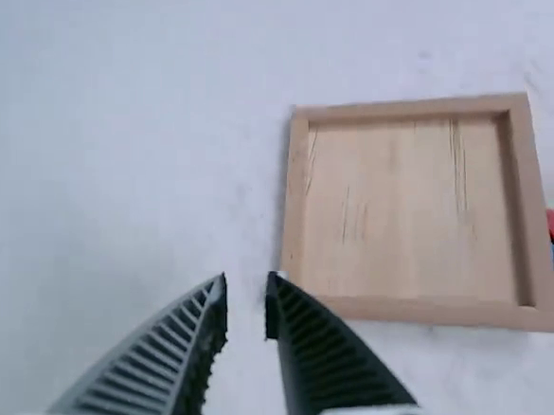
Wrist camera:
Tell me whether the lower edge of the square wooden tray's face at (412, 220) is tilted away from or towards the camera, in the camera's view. Towards
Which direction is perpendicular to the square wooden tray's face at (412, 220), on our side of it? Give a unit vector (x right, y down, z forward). x=-0.15, y=-0.34, z=-0.93
